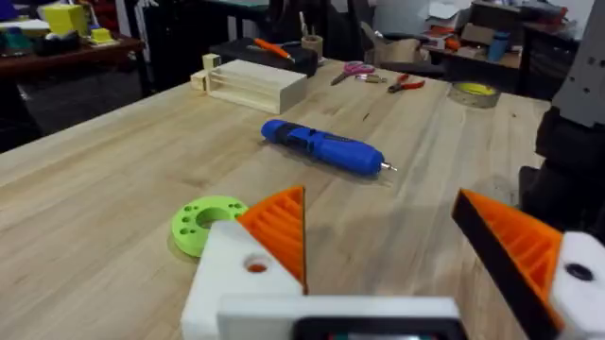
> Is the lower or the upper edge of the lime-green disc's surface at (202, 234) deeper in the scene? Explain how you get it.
Normal (right, down, forward): [0.06, -0.83, -0.55]
Result: Upper
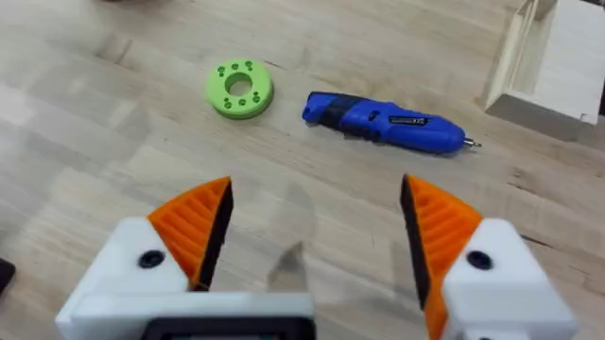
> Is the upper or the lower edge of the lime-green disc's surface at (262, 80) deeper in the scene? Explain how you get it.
Normal (right, down, forward): [-0.02, -0.31, -0.95]
Result: Upper
